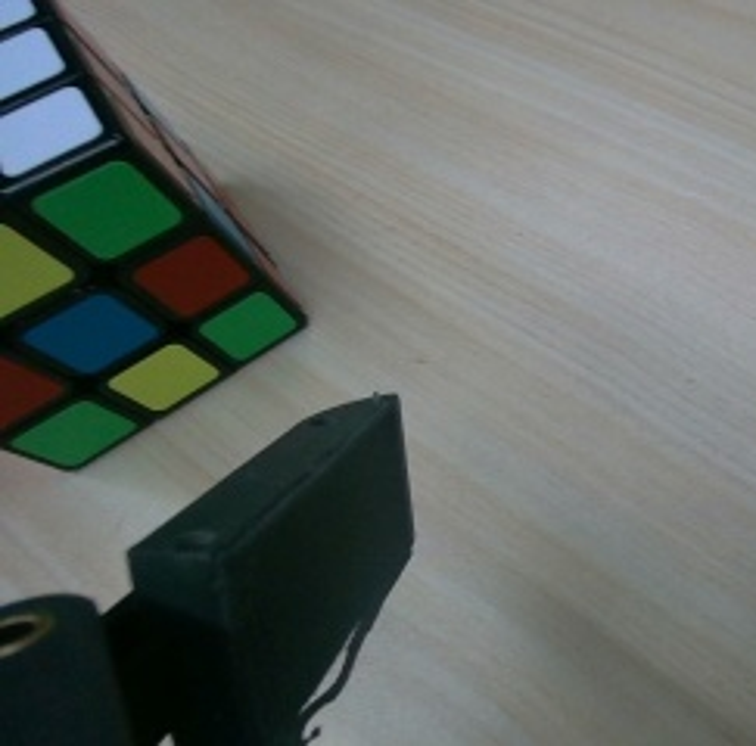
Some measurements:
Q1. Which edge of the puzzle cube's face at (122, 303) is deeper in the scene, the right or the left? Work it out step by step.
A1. Normal (right, down, forward): (0.43, 0.69, -0.59)
Result: the right edge

